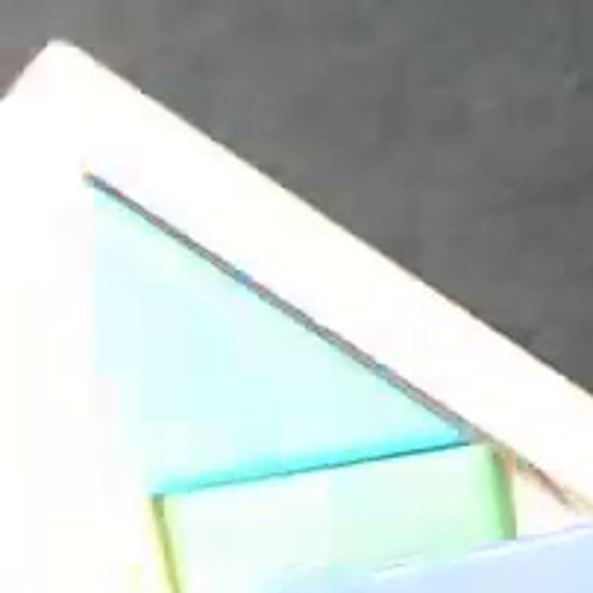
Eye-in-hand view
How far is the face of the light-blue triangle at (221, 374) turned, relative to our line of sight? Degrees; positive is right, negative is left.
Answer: -23
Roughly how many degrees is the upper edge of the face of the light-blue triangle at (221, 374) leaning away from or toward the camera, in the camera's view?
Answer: 13° away
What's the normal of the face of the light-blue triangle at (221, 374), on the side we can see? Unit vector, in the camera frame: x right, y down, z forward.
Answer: x=-0.33, y=-0.27, z=-0.91
